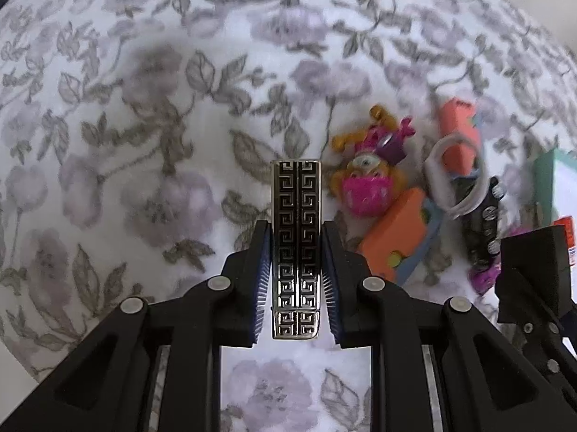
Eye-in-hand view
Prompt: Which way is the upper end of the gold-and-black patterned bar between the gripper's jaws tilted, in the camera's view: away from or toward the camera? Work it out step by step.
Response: Ends: upper (296, 160); lower (297, 339)
Axis, lower to upper (right, down, forward): x=-0.01, y=-0.99, z=-0.11
Result: toward the camera

